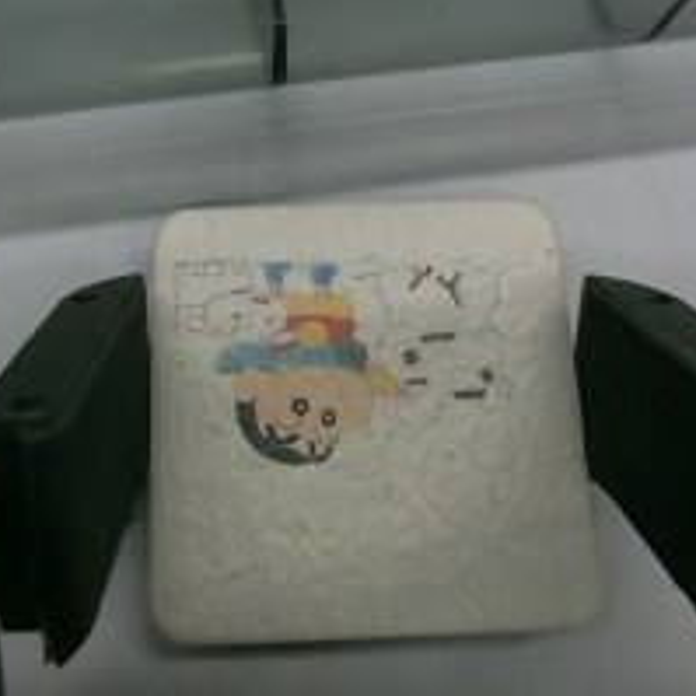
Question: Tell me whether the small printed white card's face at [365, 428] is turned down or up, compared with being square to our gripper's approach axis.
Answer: up

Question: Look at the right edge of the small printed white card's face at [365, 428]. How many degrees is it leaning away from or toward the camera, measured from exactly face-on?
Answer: 6 degrees away

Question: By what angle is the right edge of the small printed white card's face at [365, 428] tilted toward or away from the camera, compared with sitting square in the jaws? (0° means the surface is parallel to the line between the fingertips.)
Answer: 1 degree away

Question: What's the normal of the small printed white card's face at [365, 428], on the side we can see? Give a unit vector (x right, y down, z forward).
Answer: (0.07, -0.16, -0.98)

